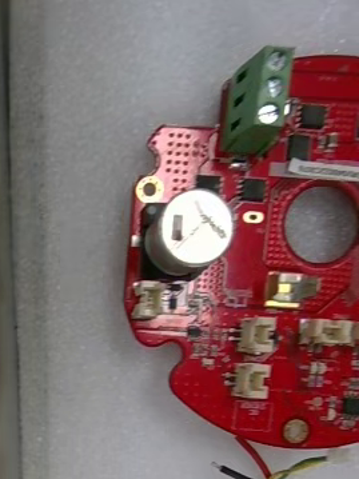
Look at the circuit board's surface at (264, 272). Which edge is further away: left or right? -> right
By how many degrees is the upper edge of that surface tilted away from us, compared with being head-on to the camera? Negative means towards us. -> 7
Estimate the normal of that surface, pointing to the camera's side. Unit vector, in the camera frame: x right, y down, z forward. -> x=0.25, y=-0.19, z=-0.95
